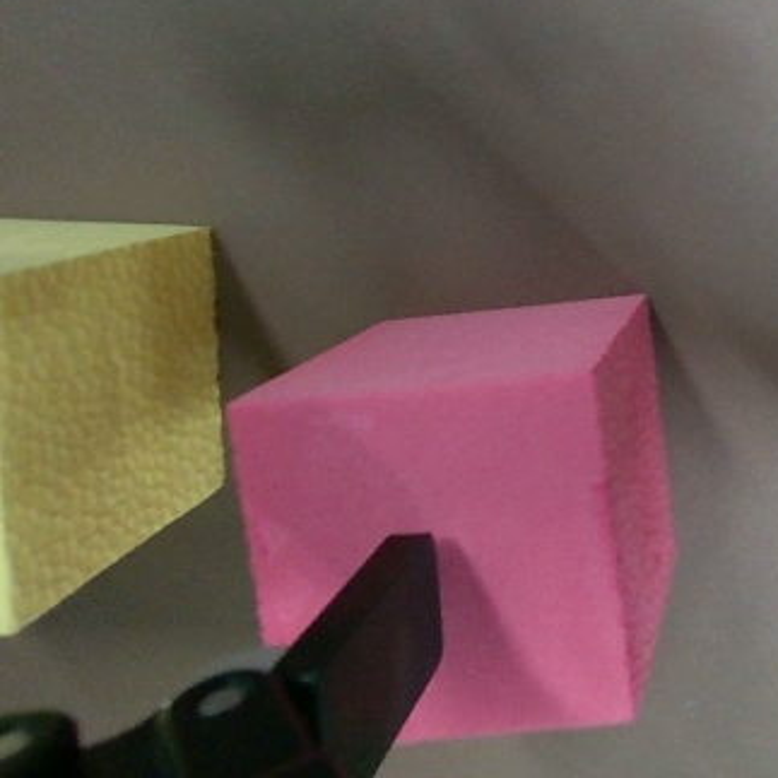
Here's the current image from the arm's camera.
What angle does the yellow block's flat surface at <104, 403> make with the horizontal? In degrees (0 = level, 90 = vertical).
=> 89°
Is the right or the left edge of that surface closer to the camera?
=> Left
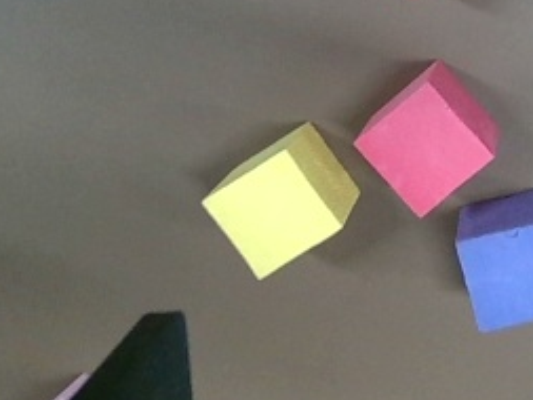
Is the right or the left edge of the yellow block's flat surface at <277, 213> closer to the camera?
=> Right
